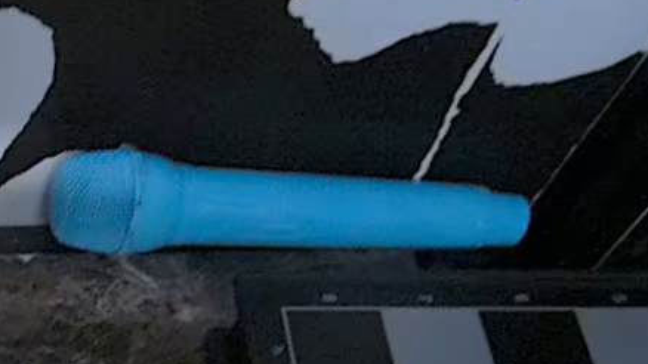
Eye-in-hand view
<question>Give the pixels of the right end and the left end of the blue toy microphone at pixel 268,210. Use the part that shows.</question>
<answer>528,220 and 48,202</answer>
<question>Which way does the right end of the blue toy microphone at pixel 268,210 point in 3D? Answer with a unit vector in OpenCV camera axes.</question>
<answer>x=0.86, y=0.08, z=0.50</answer>
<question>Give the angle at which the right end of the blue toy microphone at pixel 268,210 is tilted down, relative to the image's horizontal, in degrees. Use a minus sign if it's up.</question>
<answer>2</answer>
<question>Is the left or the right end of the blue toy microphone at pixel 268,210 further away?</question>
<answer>The right end</answer>
